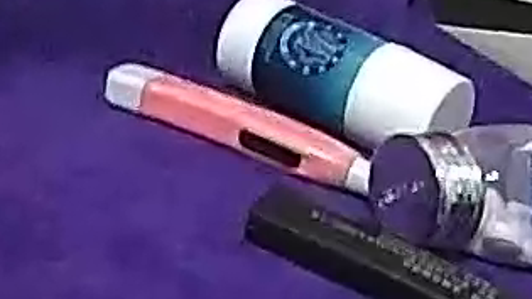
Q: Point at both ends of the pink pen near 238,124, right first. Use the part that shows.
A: 368,179 and 106,77
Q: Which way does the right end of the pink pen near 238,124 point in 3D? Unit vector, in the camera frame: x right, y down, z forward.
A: [0.88, 0.36, -0.31]
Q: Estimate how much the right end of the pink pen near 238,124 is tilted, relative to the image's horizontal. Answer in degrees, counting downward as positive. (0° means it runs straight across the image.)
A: 21
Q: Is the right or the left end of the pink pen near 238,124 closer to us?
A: Right.
